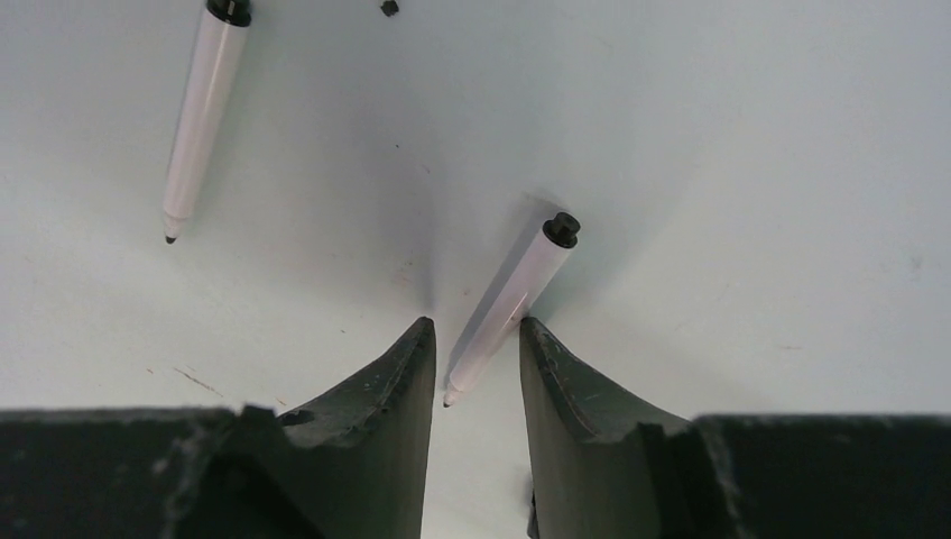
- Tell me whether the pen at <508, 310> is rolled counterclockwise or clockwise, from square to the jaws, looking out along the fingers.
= CW
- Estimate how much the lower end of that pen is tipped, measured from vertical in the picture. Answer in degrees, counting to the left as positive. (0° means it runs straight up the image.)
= 35
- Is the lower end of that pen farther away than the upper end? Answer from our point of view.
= yes
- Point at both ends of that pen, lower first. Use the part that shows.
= <442, 405> and <572, 216>
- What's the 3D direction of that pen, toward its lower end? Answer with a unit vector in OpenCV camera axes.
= x=-0.41, y=0.70, z=0.59
